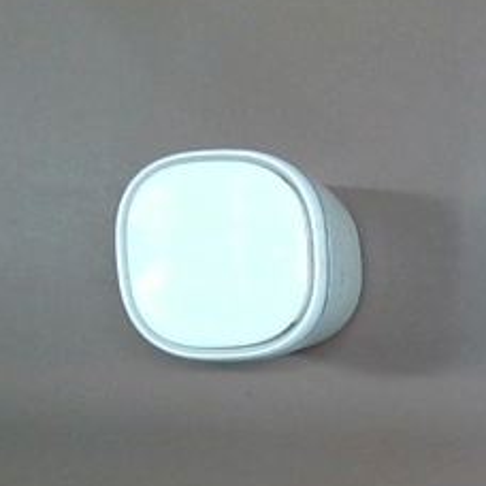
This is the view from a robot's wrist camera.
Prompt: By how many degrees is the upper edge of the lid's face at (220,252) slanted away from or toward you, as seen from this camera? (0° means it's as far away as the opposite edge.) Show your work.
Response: Normal (right, down, forward): x=-0.34, y=-0.08, z=-0.94
Result: 4° away from me.

